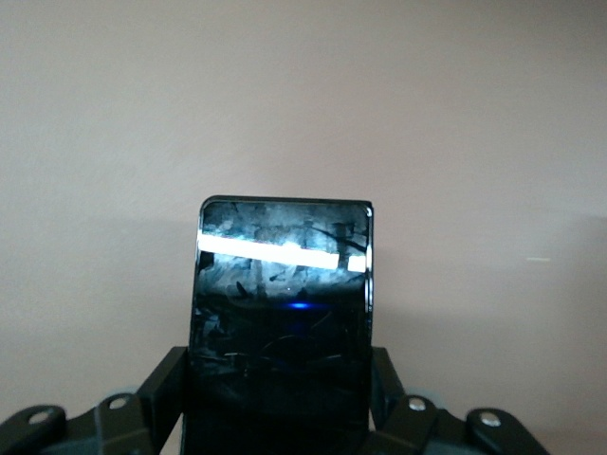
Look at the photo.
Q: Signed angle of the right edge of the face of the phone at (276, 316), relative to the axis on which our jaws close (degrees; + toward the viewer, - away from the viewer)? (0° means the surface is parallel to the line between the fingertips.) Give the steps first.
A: Normal (right, down, forward): [-0.04, -0.12, -0.99]
Line between the fingertips: [1.00, -0.01, 0.00]
Result: 2
